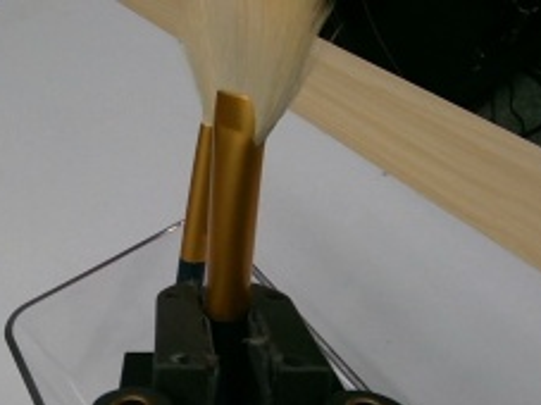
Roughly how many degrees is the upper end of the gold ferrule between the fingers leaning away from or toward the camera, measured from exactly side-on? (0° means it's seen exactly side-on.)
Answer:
17 degrees toward.
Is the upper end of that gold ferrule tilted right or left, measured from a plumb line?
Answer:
Right.
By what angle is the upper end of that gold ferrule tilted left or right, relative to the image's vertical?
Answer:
5 degrees right.
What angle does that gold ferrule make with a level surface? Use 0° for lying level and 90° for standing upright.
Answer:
60 degrees.
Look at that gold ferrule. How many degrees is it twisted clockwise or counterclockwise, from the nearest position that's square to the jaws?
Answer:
1 degree clockwise.
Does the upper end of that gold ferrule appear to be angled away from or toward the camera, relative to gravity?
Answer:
Away.
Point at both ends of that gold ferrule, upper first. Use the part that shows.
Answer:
(241,92) and (222,320)
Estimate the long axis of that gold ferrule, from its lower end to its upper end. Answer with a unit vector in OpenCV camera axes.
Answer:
x=0.09, y=-0.96, z=-0.27
